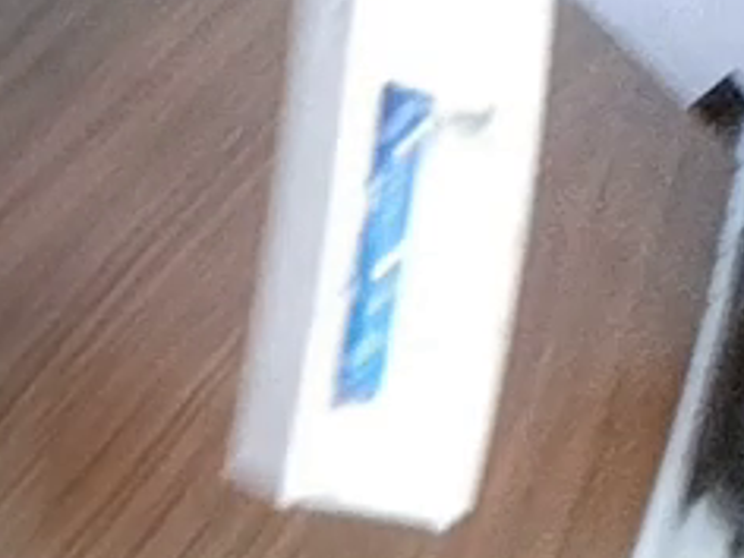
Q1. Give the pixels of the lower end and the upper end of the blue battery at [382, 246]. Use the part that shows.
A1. [353, 405] and [405, 85]

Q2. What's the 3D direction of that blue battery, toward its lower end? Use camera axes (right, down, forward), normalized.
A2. x=-0.19, y=0.97, z=-0.13

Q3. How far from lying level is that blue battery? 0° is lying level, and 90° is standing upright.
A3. 32°

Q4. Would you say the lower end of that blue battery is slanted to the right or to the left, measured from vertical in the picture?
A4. To the left

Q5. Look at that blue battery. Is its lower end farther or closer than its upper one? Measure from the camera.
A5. Closer

